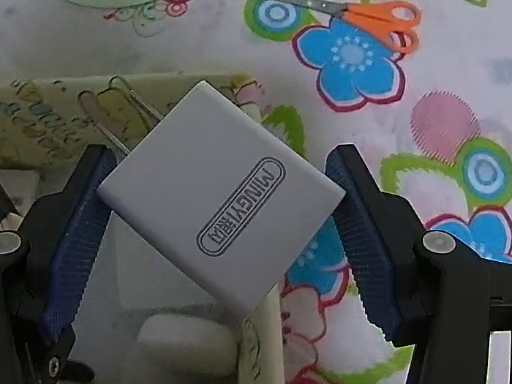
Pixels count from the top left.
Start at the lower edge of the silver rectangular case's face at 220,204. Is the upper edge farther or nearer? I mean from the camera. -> Farther.
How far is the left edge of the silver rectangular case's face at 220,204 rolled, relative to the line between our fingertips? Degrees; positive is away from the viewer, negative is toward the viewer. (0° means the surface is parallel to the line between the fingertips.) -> 0
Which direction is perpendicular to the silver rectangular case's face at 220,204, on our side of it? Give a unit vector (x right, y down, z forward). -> (0.08, -0.18, -0.98)
